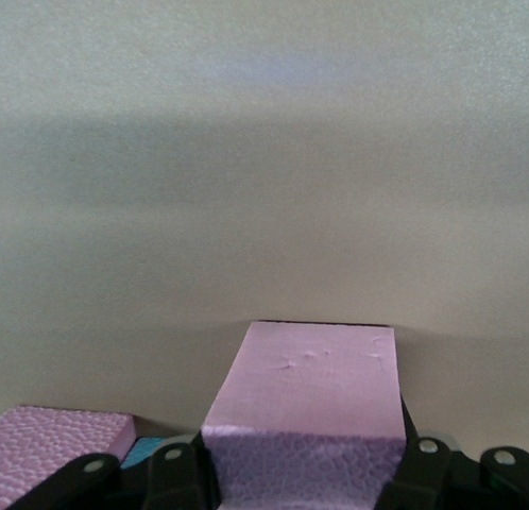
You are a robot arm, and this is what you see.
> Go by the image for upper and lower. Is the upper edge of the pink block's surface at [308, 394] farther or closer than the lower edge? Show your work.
Normal (right, down, forward): x=-0.05, y=-0.94, z=-0.32
Result: farther
